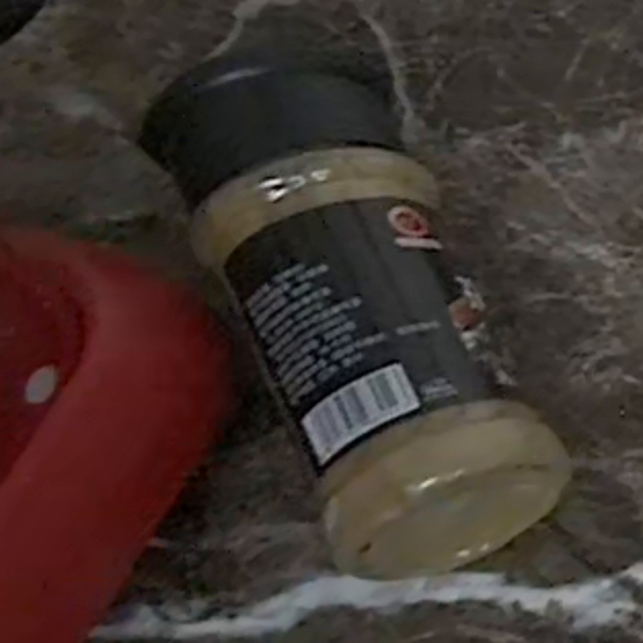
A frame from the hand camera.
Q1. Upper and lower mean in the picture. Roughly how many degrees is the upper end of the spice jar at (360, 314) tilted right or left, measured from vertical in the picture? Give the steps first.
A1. Ends: upper (255, 46); lower (459, 567)
Result: 21 deg left.

